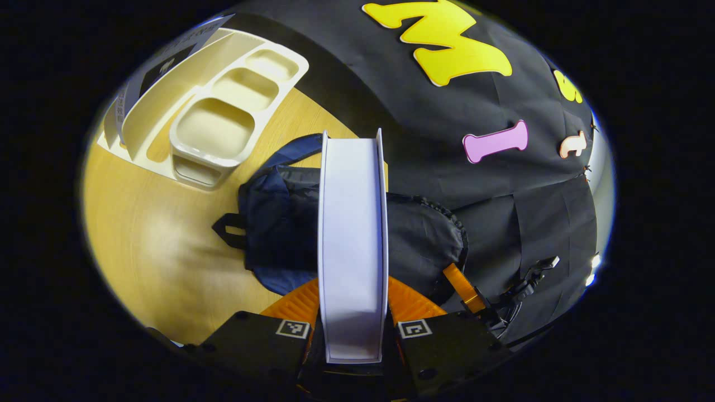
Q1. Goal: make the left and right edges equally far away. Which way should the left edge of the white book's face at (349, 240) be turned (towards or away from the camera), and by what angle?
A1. 0 degrees

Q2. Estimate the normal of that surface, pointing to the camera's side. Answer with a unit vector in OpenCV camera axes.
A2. [0.04, -0.24, -0.97]

